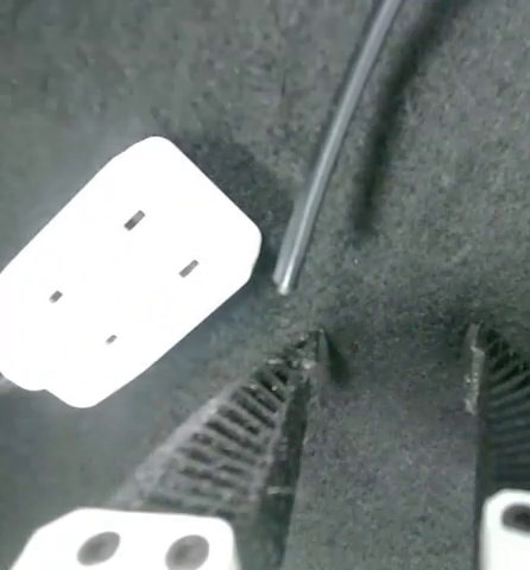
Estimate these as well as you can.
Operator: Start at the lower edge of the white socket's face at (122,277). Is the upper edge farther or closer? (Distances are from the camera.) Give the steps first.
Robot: Normal (right, down, forward): (-0.15, 0.30, -0.94)
Result: closer
